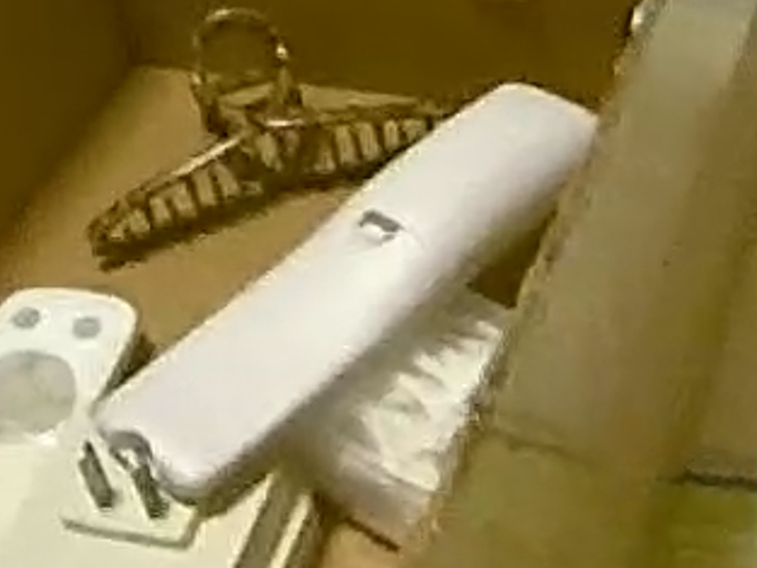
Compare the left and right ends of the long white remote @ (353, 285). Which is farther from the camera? the right end
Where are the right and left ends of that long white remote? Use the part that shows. (568, 90) and (136, 477)
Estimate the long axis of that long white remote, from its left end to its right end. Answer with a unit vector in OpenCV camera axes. [0.68, -0.62, 0.40]
